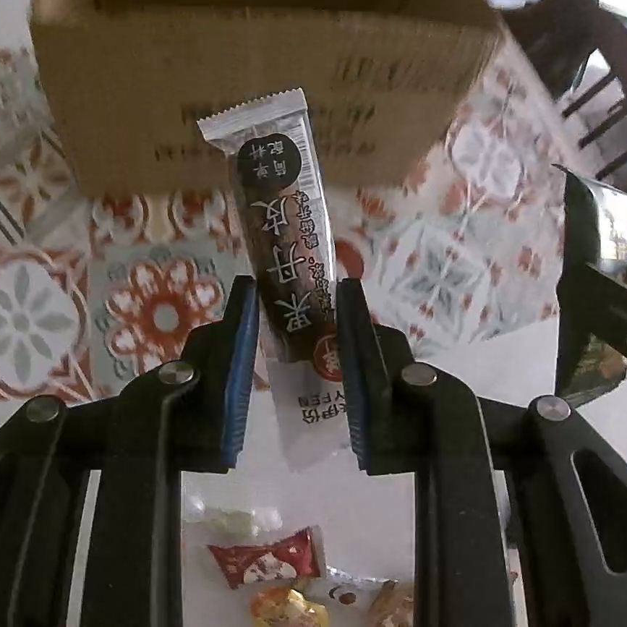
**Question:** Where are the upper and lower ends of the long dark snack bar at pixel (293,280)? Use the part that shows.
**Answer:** (265,94) and (322,464)

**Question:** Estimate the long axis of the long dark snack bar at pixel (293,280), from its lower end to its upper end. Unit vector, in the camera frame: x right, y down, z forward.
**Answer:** x=-0.14, y=-0.95, z=-0.29

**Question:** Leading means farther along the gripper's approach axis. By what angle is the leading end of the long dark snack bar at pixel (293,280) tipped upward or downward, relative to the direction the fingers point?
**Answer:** 74 degrees up

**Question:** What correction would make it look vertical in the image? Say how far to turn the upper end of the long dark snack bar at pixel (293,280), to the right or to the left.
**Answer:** turn it 9 degrees right

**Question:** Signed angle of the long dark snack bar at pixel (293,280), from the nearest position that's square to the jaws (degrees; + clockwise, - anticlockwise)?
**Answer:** -9

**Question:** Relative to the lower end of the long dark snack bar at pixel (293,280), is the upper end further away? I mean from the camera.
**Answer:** no

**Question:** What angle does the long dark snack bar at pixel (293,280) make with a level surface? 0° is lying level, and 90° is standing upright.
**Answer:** 29 degrees

